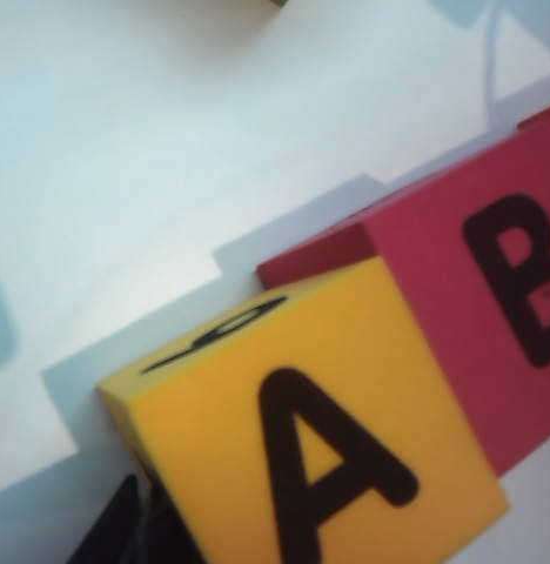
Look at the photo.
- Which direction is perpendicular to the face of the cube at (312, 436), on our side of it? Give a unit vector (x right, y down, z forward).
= x=0.36, y=-0.18, z=-0.91
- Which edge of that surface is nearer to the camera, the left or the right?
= left
